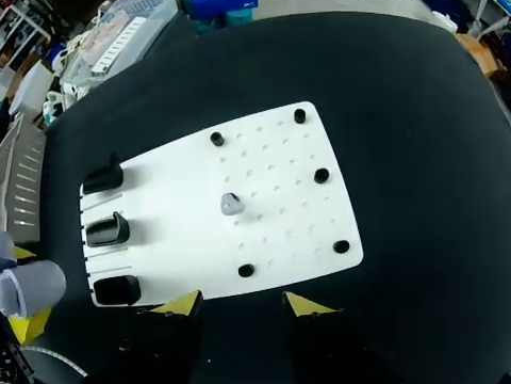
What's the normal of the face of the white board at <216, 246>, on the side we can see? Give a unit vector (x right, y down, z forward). [-0.14, -0.22, -0.96]
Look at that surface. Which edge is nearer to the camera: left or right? The right edge
